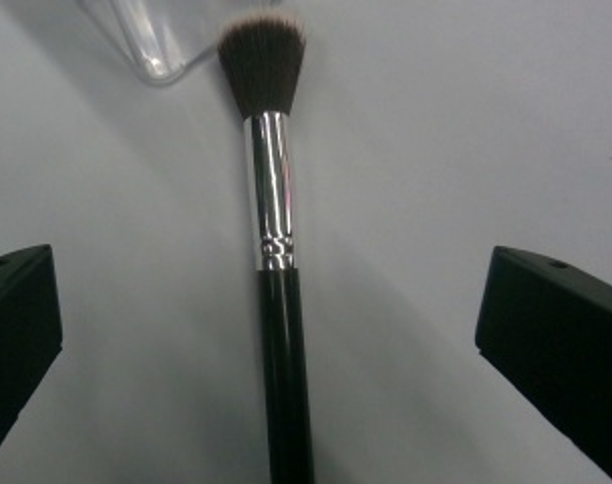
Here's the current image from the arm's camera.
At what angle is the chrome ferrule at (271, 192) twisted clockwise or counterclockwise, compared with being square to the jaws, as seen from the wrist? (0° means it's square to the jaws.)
6 degrees counterclockwise
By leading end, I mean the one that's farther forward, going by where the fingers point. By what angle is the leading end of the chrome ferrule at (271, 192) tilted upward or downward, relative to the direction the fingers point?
66 degrees upward
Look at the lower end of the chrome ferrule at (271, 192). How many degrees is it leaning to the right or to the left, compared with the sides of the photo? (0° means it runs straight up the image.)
6 degrees to the right
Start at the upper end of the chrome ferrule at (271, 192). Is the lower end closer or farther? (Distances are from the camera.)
Closer
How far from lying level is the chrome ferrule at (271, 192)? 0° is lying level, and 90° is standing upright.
3 degrees
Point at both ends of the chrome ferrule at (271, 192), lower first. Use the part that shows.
(278, 269) and (263, 112)
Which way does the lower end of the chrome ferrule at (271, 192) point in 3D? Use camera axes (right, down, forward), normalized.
[0.10, 0.99, -0.09]
